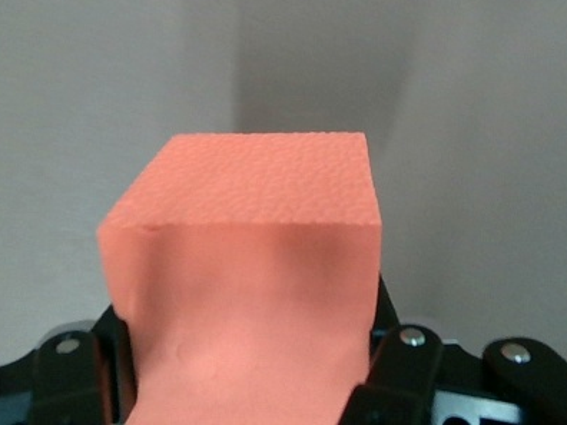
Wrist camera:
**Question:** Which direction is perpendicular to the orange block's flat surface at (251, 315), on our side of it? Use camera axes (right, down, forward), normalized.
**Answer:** (-0.01, 0.44, -0.90)

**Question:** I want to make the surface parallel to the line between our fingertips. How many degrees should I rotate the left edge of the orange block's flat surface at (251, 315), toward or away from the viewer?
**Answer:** 0 degrees

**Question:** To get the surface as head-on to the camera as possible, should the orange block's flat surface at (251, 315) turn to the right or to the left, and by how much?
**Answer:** turn it right by 4 degrees

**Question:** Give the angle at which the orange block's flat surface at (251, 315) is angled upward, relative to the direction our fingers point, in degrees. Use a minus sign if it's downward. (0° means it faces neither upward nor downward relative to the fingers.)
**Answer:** -7

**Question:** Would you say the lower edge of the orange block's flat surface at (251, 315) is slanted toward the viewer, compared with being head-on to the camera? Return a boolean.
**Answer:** false

